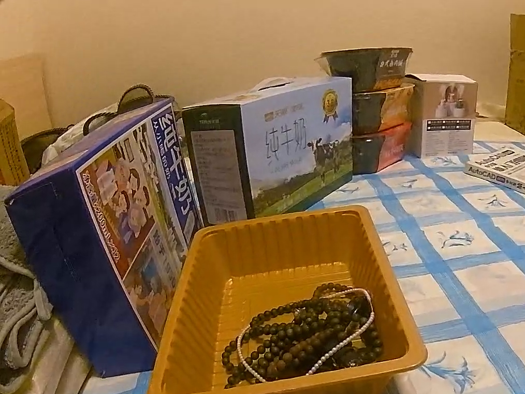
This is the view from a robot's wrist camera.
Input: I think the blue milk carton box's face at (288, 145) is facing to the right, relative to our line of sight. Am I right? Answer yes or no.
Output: Yes
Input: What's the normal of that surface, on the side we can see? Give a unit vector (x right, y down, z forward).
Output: [0.74, 0.12, -0.66]
